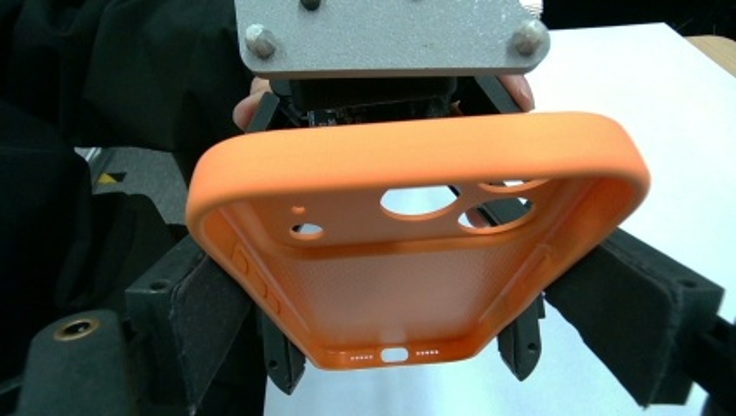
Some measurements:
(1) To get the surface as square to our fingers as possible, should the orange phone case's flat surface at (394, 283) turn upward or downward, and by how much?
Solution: turn it upward by 35°
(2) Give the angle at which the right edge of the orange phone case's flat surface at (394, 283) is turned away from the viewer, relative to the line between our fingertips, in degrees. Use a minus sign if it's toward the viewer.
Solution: 3
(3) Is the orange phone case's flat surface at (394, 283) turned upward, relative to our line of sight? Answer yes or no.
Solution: no
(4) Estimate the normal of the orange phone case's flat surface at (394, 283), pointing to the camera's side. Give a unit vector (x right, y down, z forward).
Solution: x=0.05, y=0.80, z=-0.60
